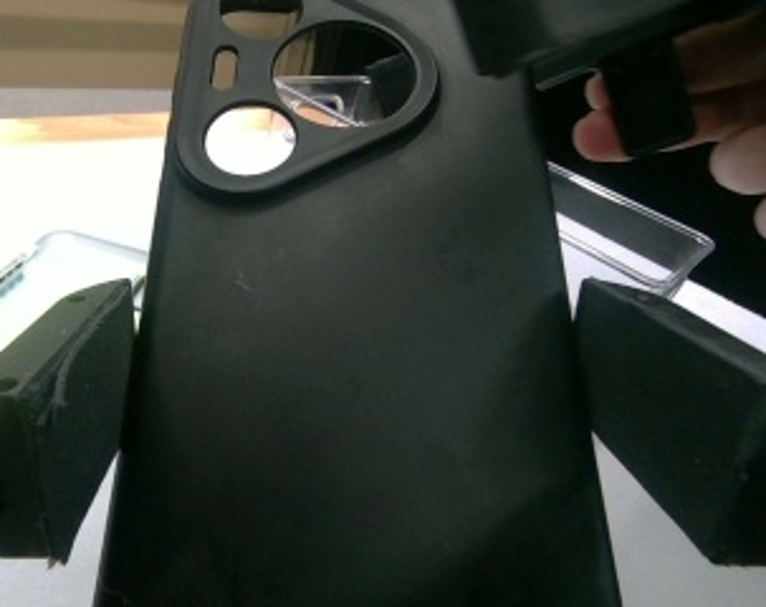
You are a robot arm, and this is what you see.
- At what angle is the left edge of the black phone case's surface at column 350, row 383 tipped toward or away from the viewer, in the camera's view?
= toward by 6°
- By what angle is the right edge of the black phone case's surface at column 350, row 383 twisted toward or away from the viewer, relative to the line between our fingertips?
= away by 1°
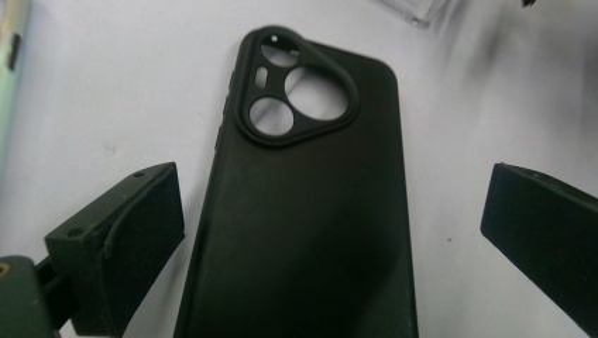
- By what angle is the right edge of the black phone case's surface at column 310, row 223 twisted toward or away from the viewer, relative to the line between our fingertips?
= away by 15°
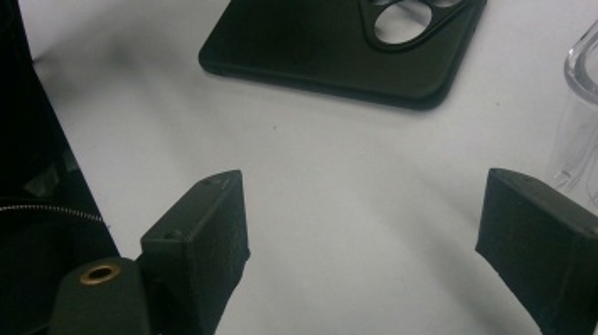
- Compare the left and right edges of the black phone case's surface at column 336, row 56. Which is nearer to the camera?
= right
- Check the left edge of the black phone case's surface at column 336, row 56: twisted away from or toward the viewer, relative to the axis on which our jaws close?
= away
